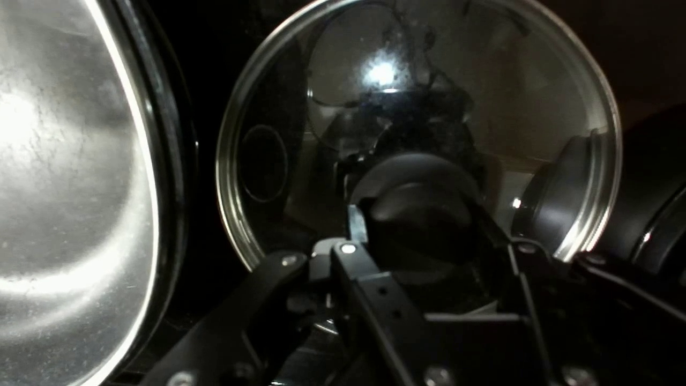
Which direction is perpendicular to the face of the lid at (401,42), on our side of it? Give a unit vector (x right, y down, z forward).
x=-0.06, y=0.36, z=-0.93

